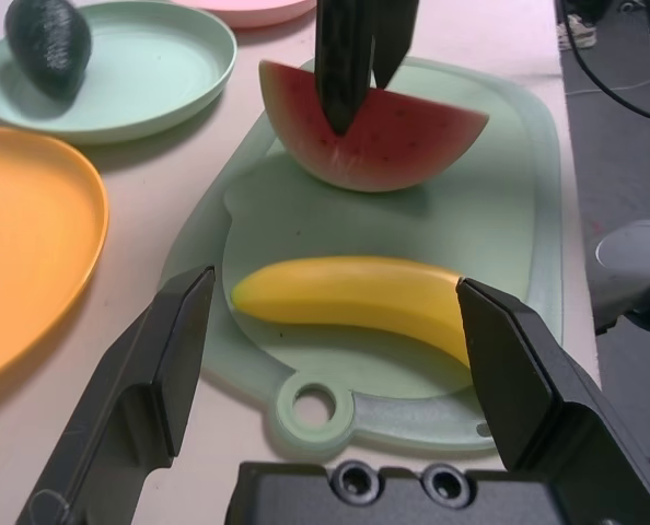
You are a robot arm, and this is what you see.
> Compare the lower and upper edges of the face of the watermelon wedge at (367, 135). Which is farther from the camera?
Lower.
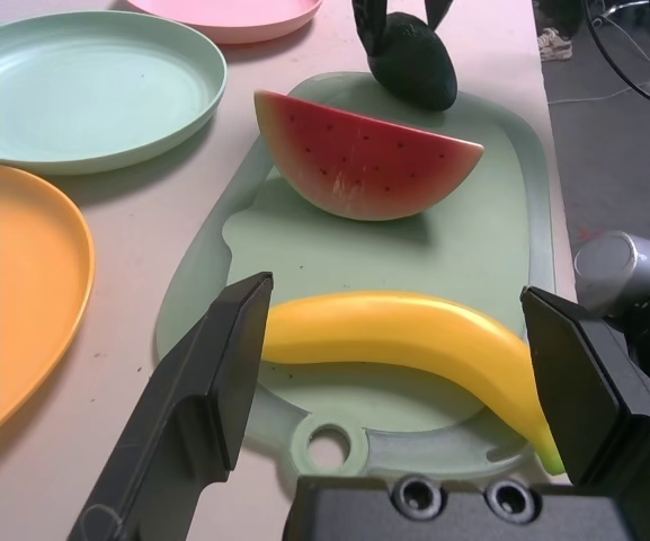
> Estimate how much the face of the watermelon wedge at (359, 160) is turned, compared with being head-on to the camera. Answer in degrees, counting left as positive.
7
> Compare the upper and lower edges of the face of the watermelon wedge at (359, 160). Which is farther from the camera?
Lower.
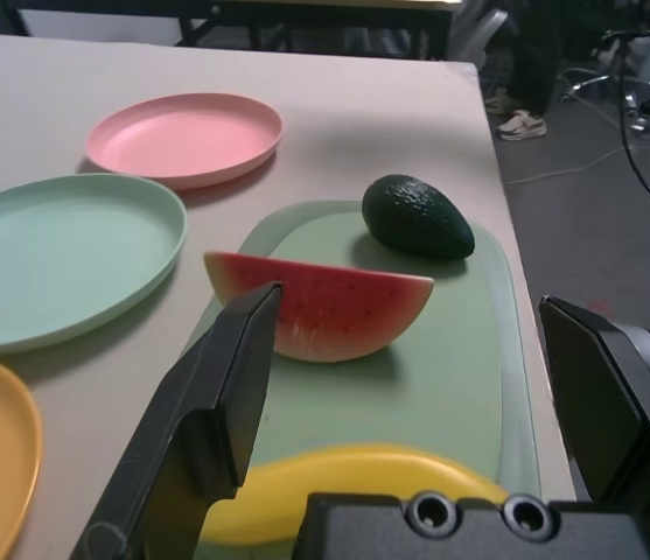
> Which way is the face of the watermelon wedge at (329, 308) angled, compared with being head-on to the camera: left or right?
Left.
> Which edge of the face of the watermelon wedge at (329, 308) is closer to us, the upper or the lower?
Upper.
